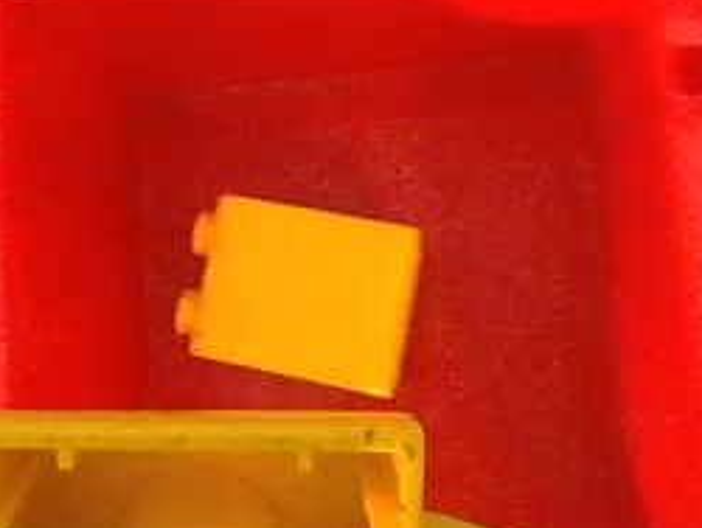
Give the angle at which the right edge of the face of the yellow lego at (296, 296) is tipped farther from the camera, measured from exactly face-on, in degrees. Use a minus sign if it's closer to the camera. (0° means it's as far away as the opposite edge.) -7
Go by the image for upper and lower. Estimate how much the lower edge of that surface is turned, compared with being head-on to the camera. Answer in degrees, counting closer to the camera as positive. 1
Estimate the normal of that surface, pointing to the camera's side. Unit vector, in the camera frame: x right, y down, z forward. [-0.08, -0.04, -1.00]
